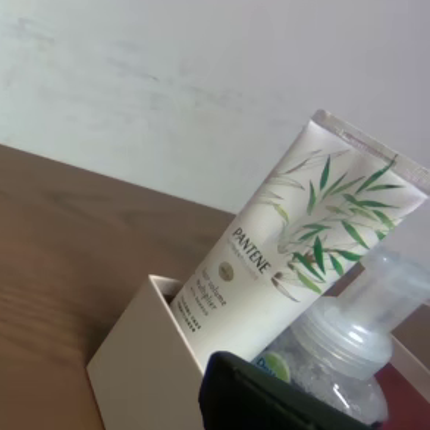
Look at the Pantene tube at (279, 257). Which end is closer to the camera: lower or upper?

the upper end

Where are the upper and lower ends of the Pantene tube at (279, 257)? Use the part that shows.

(388, 144) and (186, 353)

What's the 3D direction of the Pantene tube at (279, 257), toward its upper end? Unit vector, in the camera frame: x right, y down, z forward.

x=0.58, y=-0.78, z=-0.24

